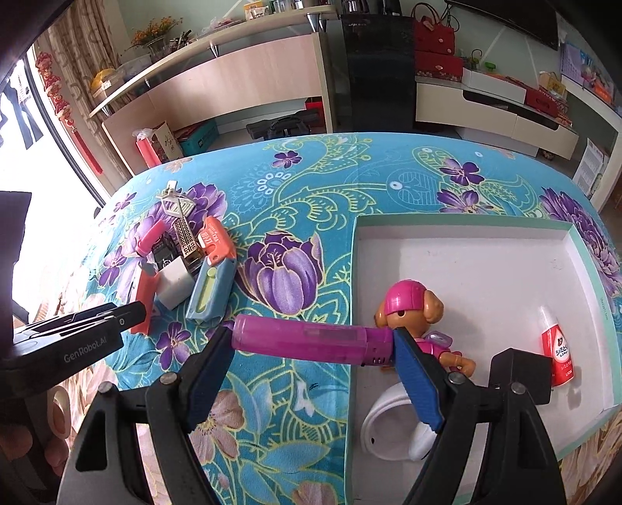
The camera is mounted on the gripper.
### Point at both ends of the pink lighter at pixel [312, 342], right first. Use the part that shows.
[392, 348] and [233, 329]

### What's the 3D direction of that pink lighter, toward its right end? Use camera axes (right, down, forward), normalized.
(0.99, 0.11, -0.05)

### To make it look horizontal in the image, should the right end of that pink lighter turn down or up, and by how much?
Turn it up by 7 degrees.

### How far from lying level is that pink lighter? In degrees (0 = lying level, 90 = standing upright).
11 degrees.

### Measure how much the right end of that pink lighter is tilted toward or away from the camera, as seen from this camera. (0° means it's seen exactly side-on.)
0 degrees.

